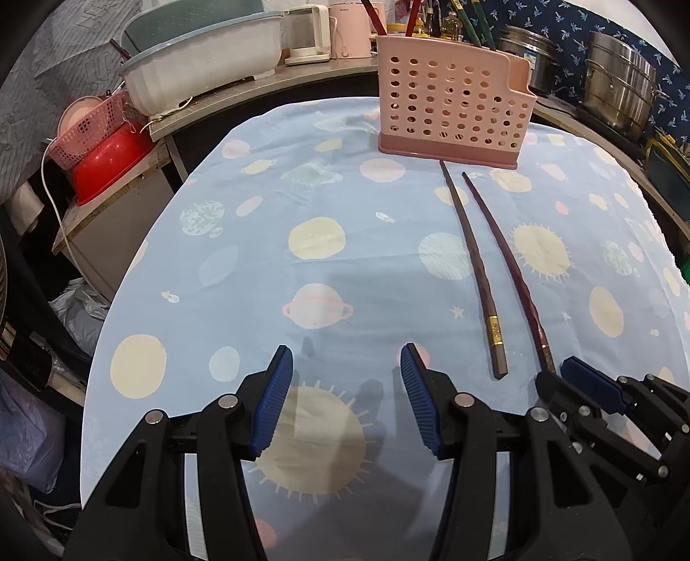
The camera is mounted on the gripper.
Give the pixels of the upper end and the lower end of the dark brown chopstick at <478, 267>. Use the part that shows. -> <439, 160> and <501, 378>
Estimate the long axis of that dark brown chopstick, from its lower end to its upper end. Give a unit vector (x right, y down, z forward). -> [0.08, -0.80, 0.59]
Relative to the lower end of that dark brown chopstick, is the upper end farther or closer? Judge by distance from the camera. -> farther
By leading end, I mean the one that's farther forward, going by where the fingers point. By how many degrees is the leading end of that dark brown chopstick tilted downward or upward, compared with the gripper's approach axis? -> 39° up
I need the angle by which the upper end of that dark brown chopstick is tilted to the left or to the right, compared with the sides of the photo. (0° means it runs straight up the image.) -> 16° left
